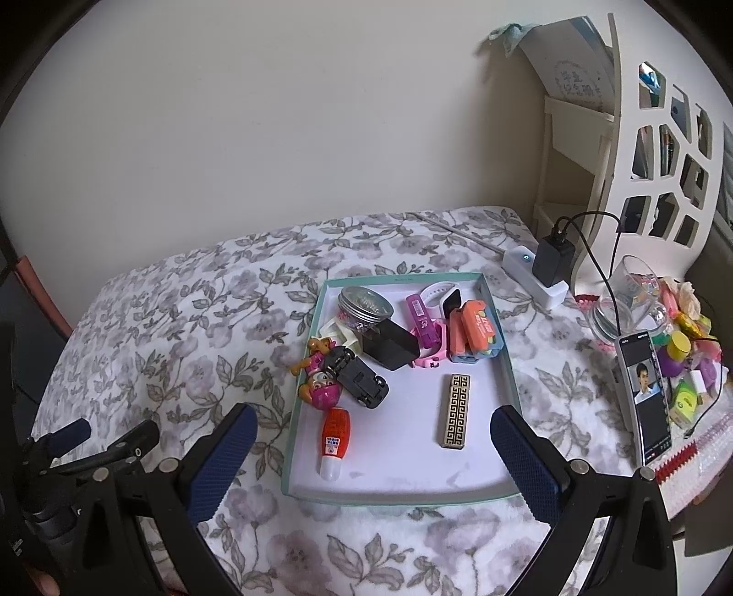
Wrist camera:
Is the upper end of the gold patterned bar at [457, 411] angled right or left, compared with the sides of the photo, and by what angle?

Right by 4 deg

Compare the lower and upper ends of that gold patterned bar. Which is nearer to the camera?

Lower

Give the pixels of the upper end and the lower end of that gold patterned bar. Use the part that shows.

[460, 374] and [454, 449]

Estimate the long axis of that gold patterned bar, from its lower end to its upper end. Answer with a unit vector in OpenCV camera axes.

x=0.22, y=-0.70, z=0.67

